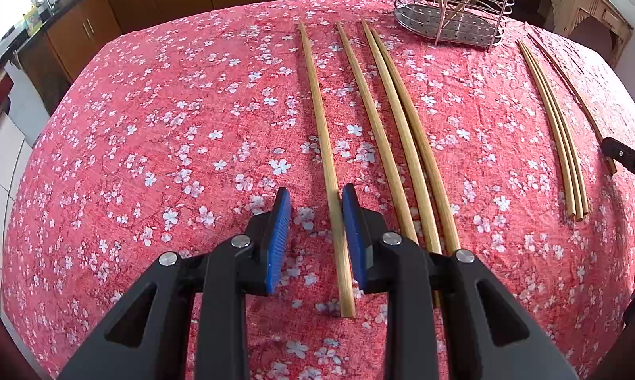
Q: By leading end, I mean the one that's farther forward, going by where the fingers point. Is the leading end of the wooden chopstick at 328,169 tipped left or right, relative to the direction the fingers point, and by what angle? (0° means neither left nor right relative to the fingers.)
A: 8° left
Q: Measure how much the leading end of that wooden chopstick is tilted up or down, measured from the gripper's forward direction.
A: 35° up
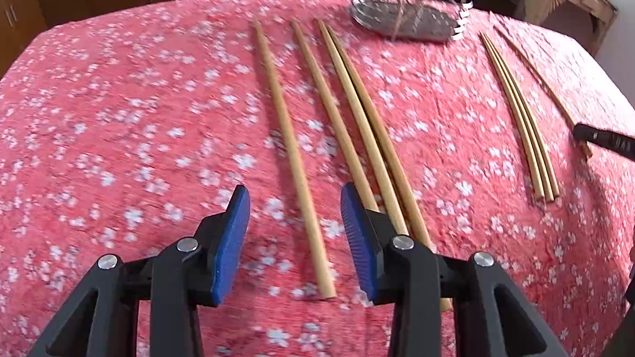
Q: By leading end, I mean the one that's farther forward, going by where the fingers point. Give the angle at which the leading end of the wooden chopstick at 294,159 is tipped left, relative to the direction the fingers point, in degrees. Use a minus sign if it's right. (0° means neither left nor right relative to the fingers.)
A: 14
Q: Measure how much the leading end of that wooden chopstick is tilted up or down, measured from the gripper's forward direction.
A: 32° up
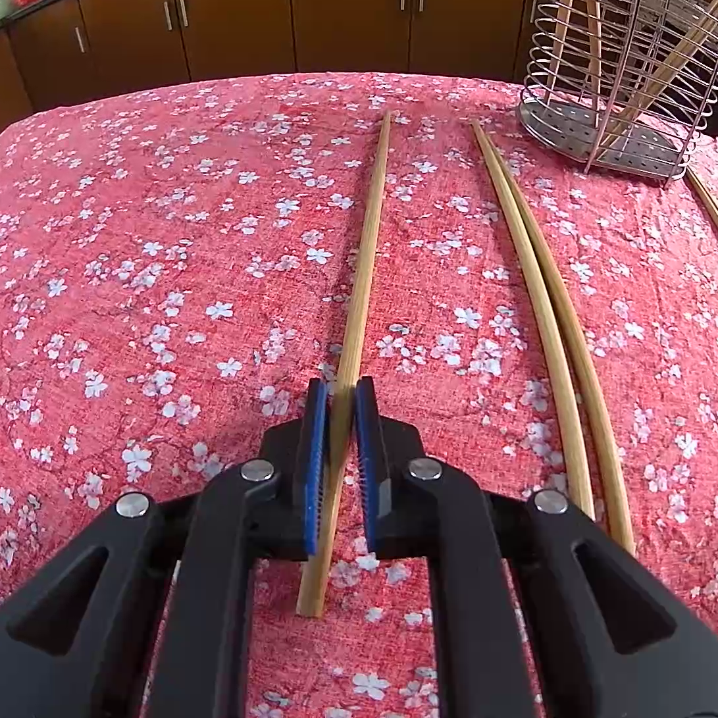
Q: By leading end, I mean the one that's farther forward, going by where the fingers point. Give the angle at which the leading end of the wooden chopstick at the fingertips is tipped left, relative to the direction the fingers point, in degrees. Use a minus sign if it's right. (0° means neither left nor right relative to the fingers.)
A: -10
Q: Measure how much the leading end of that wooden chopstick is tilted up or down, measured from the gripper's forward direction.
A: 36° up
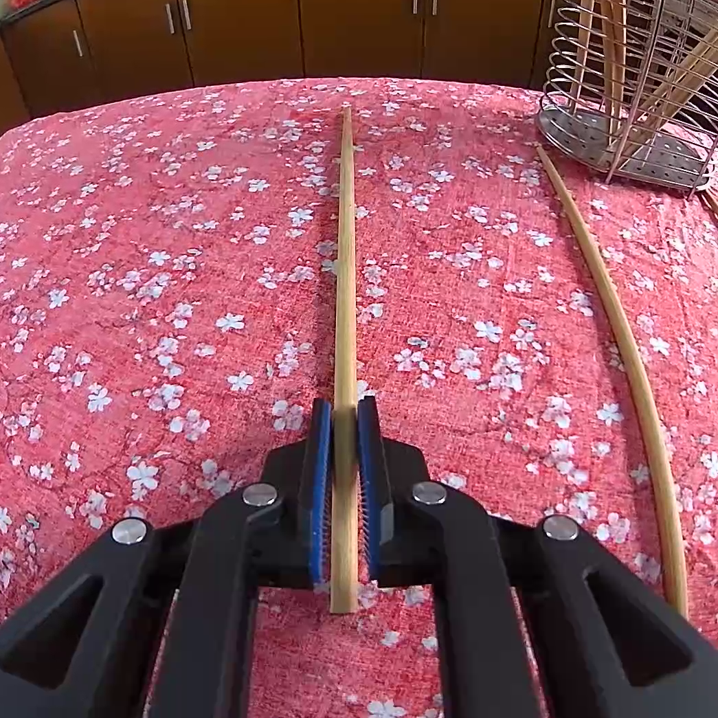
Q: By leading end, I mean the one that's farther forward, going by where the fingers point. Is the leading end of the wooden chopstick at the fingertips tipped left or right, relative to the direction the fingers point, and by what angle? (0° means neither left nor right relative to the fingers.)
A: 1° right
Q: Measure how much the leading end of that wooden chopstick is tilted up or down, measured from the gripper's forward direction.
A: 36° up
